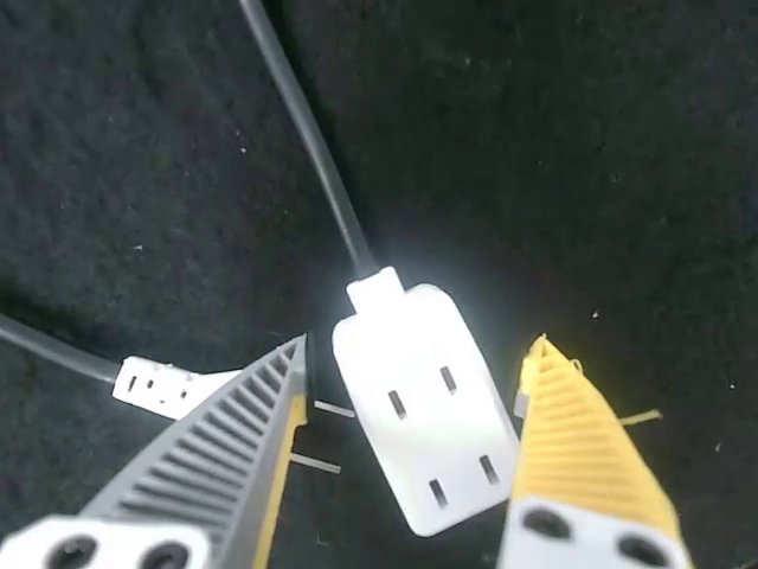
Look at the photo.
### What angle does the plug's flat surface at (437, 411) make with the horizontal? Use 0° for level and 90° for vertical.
10 deg

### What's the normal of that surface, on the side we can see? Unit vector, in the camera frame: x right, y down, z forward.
[-0.02, 0.01, -1.00]

